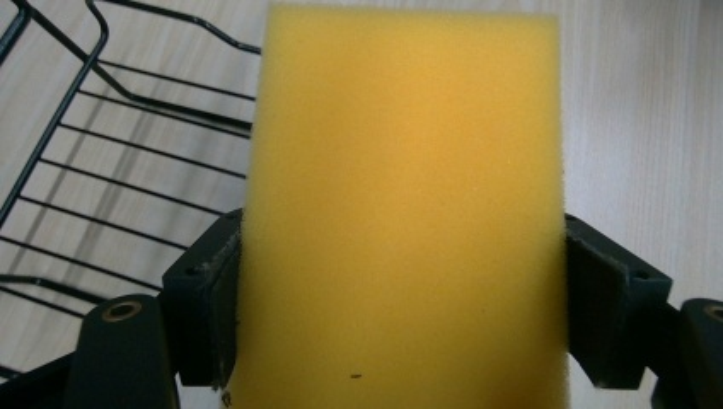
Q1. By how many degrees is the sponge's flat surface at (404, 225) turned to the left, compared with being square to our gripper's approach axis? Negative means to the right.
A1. 0

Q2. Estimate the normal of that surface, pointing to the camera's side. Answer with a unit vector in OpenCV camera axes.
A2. (0.01, -0.11, -0.99)

